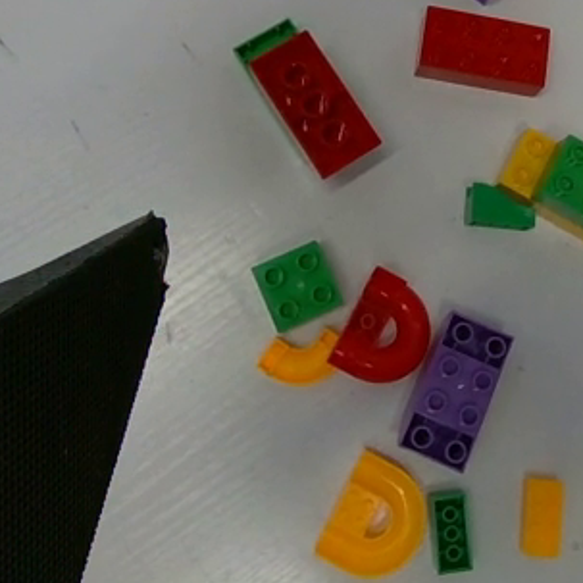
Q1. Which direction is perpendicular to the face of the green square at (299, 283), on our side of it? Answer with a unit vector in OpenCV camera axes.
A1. x=0.01, y=-0.08, z=-1.00

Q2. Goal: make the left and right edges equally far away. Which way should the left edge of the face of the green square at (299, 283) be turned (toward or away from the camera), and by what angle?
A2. turn it away from the camera by 1 degree

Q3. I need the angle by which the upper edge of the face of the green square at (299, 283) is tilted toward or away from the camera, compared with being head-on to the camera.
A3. away from the camera by 5 degrees

